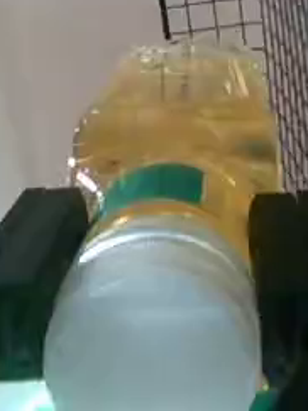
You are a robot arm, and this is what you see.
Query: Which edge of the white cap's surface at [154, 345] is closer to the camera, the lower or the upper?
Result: the upper edge
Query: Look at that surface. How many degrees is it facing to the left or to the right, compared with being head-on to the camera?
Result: to the left by 6°
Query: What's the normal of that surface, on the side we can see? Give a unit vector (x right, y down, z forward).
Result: (-0.09, 0.37, -0.92)
